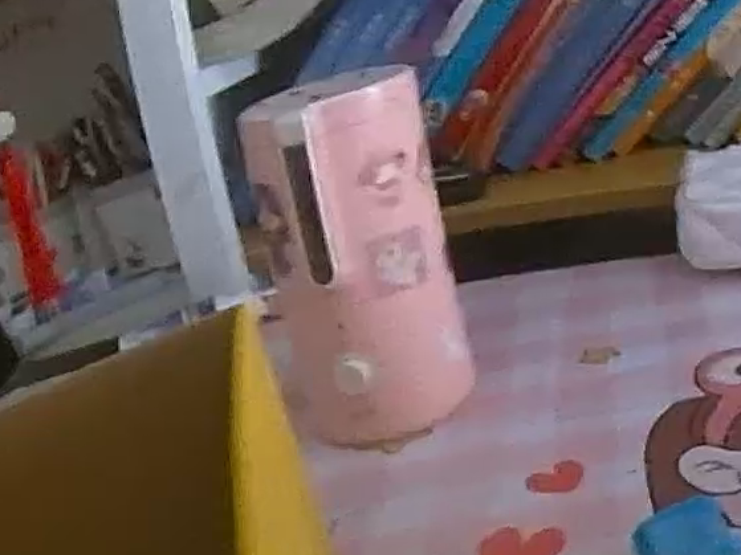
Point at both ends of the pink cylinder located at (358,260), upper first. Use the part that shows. (327,79) and (400,439)
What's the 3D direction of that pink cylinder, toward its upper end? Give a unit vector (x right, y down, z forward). (-0.23, -0.92, -0.31)
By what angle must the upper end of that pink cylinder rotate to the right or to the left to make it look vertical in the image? turn it 12° right
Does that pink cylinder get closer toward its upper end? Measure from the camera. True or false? true
